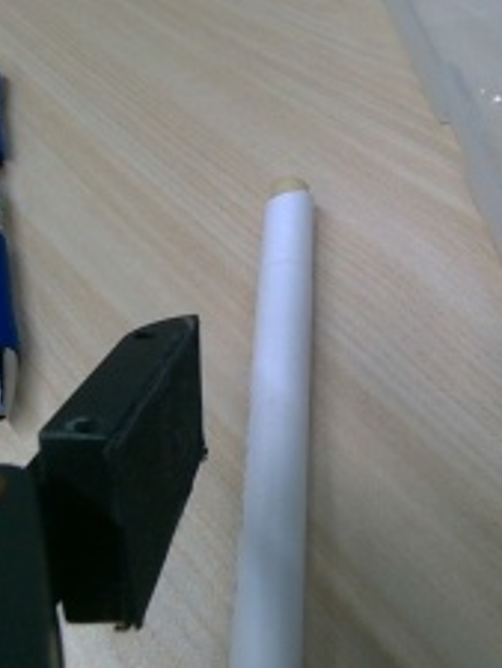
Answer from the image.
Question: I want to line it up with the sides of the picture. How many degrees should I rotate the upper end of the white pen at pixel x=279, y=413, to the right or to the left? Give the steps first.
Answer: Ends: upper x=290, y=184; lower x=268, y=667
Result: Turn it 3 deg left.

